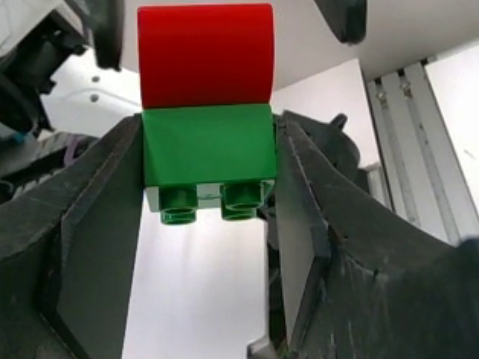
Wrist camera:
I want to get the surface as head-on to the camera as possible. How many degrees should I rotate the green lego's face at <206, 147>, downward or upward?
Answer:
turn it 18 deg downward
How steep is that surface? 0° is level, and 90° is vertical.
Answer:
45 deg
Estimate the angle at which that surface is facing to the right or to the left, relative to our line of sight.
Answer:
1 deg to the right
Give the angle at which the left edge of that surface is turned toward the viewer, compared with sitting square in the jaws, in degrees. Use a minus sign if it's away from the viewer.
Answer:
4
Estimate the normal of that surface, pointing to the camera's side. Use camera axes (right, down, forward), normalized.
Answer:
(0.07, -0.27, -0.96)
